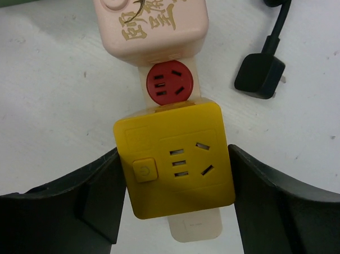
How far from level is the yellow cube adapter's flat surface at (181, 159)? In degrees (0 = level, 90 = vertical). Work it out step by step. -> Normal (right, down, forward): [-0.04, 0.09, -1.00]
Up: [0.03, 0.15, -0.99]
Result: 5 degrees.
